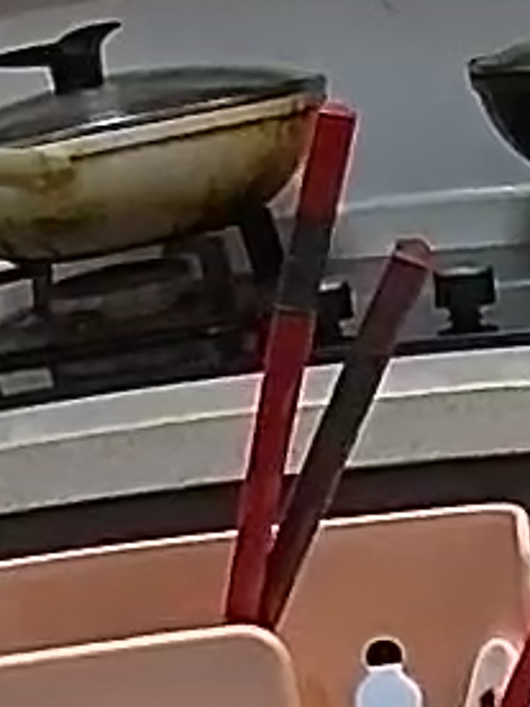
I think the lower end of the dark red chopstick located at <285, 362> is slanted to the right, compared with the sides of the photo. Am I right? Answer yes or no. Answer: No.
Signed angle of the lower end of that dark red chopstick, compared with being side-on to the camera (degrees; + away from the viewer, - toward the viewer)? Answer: 16
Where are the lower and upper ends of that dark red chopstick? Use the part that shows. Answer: <239, 624> and <337, 104>
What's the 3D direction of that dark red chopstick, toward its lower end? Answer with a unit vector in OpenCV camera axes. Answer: x=-0.15, y=0.95, z=0.26
